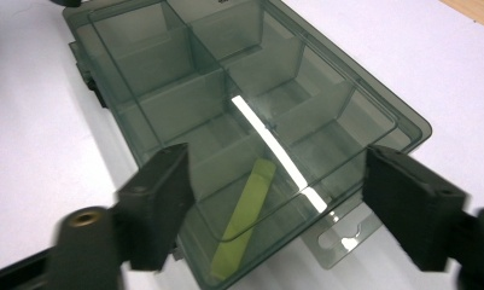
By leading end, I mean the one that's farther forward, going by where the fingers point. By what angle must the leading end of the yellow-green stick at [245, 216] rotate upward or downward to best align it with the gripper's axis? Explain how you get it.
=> Ends: upper [268, 160]; lower [219, 280]
Axis, lower to upper (right, down, forward): (0.39, -0.80, 0.46)
Fingers: (0.04, -0.31, 0.95)
Result: Turn it down by 41°.
